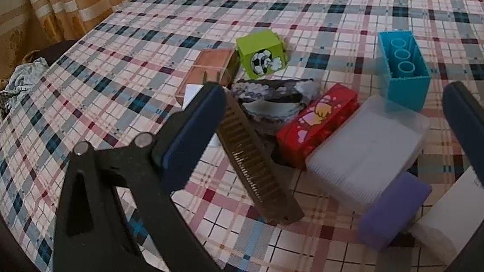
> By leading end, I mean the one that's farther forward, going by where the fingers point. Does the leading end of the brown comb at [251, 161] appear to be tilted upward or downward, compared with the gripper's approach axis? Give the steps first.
Ends: upper [224, 92]; lower [285, 226]
Axis, lower to upper (right, down, forward): [-0.32, -0.85, 0.41]
Fingers: [0.29, -0.68, 0.68]
Result: Upward
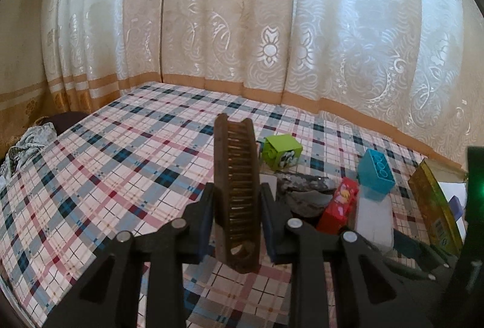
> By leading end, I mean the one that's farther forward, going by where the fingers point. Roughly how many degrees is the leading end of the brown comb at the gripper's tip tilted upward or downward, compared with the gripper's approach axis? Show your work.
Ends: upper [235, 113]; lower [238, 273]
Axis, lower to upper (right, down, forward): [-0.03, -0.99, 0.17]
Fingers: [-0.04, -0.38, 0.93]
Result: 58 degrees upward
